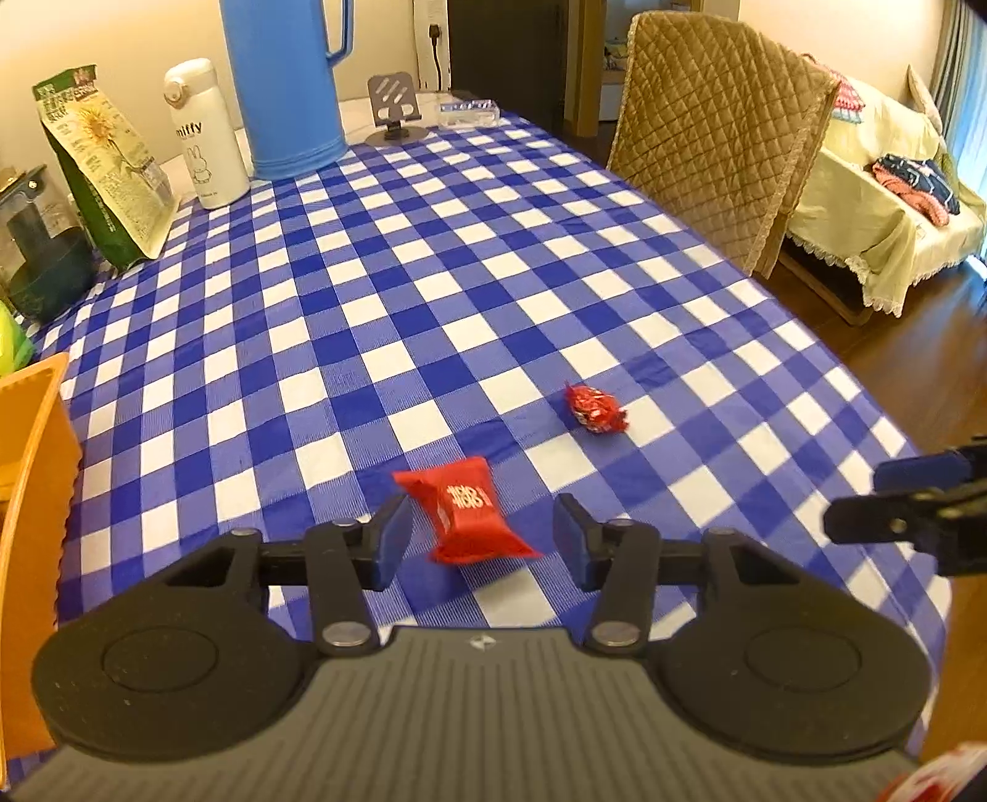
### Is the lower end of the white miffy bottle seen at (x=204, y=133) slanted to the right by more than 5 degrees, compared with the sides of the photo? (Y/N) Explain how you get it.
Ends: lower (x=227, y=204); upper (x=185, y=61)
Result: Y

